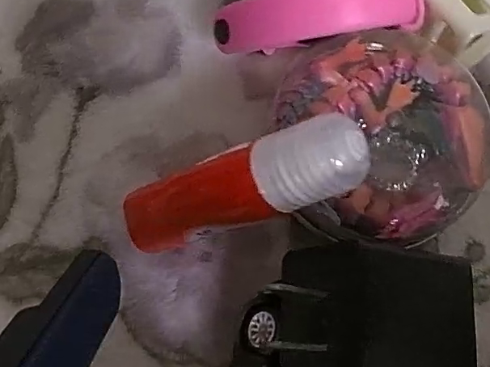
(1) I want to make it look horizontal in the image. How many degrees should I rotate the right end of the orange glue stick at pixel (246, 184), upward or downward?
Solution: turn it 21 deg down
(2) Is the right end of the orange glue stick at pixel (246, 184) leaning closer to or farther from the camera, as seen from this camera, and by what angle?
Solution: 32 deg closer
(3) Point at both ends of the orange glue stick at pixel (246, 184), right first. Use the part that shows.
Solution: (366, 137) and (126, 228)
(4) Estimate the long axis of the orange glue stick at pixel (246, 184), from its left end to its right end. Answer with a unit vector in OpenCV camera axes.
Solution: (0.81, -0.31, -0.49)
